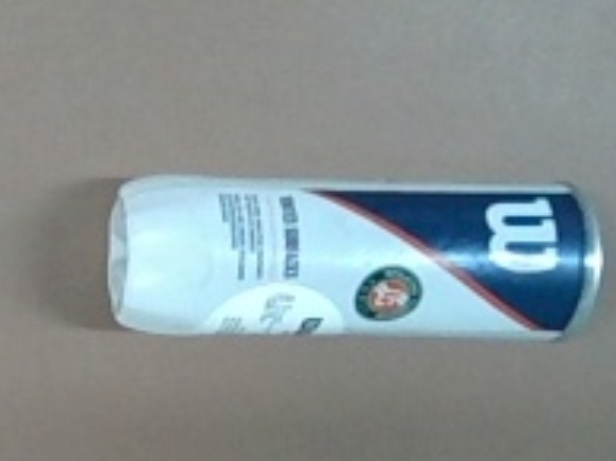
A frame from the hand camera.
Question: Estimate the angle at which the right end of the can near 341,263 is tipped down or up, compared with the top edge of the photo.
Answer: down by 1°

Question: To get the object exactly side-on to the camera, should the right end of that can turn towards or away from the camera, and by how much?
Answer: turn it towards the camera by 19°

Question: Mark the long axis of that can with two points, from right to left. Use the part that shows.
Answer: 601,267 and 109,259

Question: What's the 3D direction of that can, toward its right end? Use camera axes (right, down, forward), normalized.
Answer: x=0.96, y=0.02, z=0.29

